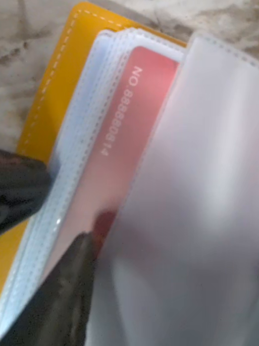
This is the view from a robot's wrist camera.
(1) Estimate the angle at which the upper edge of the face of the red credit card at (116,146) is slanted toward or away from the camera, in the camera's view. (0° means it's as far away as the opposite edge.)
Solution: 2° toward the camera.
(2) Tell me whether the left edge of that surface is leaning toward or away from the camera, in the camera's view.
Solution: Away from the camera.
